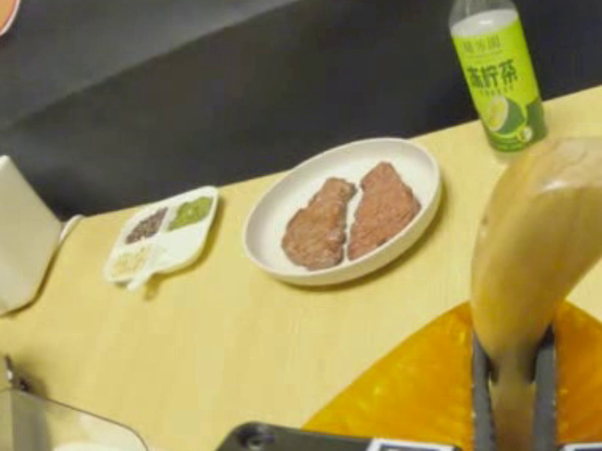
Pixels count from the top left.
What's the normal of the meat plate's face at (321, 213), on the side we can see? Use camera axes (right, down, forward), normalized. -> [-0.52, -0.68, -0.52]
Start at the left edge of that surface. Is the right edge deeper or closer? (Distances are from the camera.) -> closer
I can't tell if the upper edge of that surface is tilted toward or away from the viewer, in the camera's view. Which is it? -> away from the viewer
